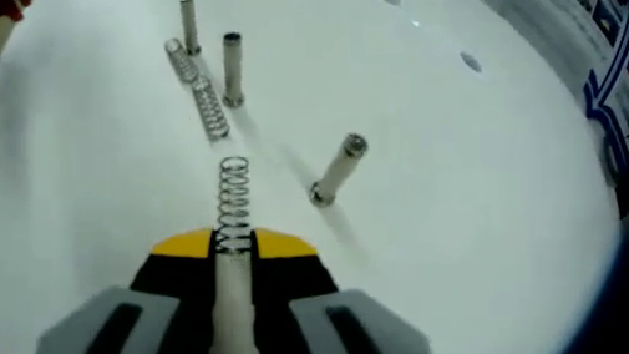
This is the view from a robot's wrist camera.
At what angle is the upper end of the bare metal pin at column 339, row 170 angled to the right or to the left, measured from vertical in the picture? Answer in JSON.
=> {"direction": "right", "degrees": 35}
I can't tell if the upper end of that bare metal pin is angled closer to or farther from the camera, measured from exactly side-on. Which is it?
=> closer
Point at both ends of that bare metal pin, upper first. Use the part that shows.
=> column 361, row 136 and column 314, row 204
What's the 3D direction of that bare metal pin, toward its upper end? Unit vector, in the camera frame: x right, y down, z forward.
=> [0.25, -0.44, -0.86]
